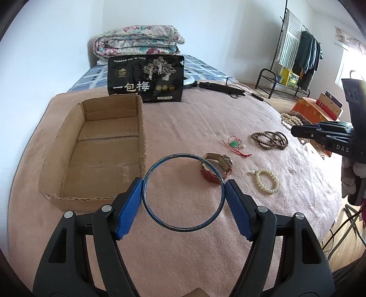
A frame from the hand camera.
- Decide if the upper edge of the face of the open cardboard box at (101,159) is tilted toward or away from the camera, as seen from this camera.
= Away
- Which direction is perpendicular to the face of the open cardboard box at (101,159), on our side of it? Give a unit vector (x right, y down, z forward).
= [0.12, -0.70, -0.71]
